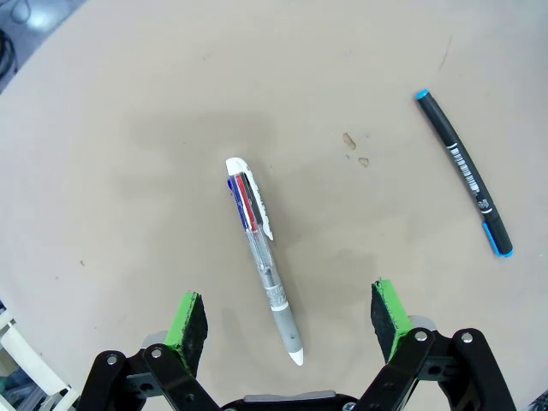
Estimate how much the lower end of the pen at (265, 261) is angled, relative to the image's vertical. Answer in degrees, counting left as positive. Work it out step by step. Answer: Ends: lower (298, 366); upper (234, 157)
Result: -17
